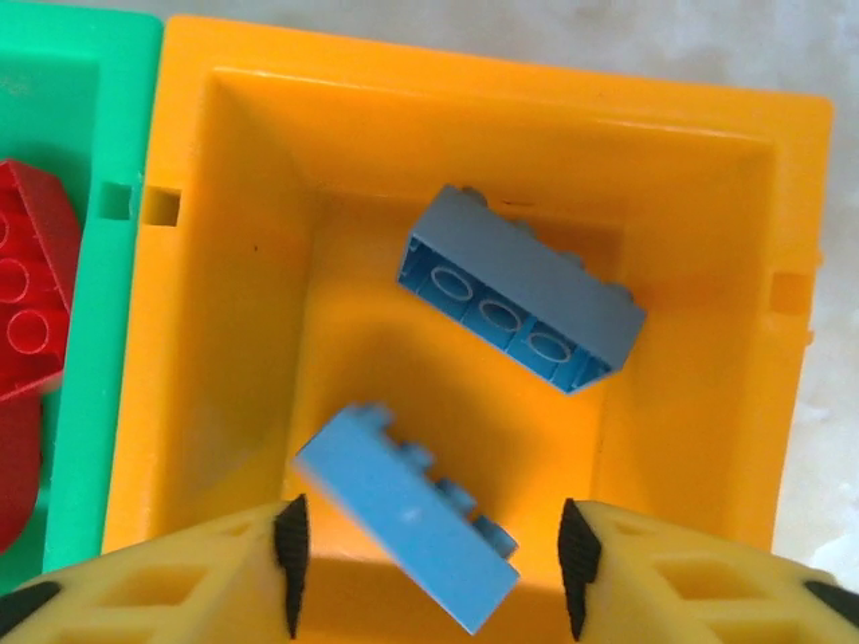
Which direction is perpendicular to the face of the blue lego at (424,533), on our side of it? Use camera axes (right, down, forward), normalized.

x=-0.06, y=-0.04, z=-1.00

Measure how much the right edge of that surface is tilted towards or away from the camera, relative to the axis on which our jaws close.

3° towards

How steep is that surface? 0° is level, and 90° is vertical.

2°

